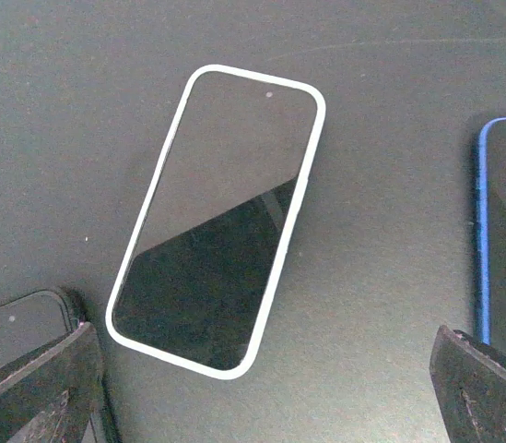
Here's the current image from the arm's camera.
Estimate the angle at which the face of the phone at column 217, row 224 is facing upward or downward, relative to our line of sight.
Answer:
up by 10 deg
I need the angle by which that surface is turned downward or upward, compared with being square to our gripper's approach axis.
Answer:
up by 35 deg
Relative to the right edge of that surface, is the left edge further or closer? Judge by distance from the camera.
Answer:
further
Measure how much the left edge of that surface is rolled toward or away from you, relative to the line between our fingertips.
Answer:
away by 4 deg
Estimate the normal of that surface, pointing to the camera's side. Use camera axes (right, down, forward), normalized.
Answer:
x=-0.11, y=-0.18, z=-0.98
